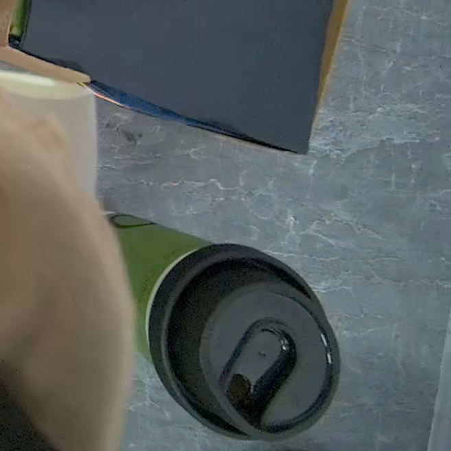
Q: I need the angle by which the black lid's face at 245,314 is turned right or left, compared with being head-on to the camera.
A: Right by 44°.
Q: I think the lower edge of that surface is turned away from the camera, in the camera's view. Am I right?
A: Yes.
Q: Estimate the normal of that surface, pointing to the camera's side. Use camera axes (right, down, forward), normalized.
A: x=0.66, y=0.22, z=-0.72
